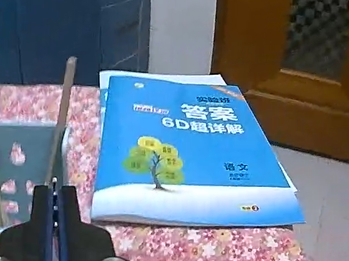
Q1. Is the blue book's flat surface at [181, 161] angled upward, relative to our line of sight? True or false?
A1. True

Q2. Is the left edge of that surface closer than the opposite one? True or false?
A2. True

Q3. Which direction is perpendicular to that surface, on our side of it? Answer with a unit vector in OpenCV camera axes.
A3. [0.18, -0.85, -0.50]

